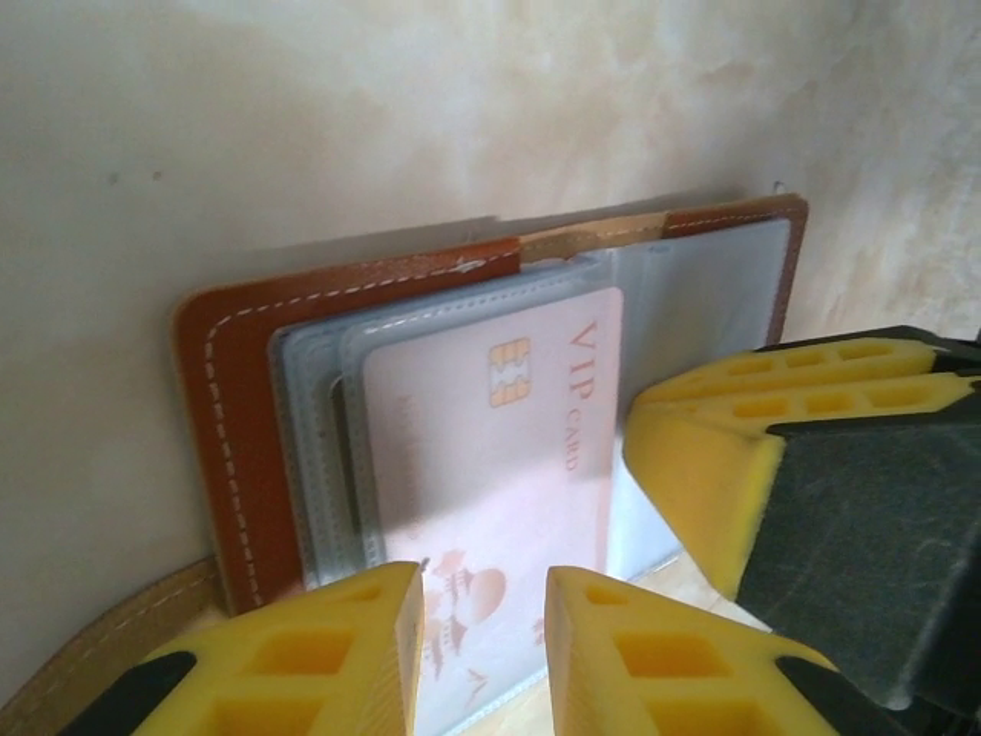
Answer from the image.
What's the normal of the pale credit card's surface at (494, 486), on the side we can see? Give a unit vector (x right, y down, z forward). [0.61, 0.29, -0.74]
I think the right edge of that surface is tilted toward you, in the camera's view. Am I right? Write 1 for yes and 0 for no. 0
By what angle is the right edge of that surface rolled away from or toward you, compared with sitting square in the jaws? away by 37 degrees
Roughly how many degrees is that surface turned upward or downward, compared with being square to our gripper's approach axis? up by 5 degrees
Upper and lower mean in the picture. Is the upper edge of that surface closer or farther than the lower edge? closer
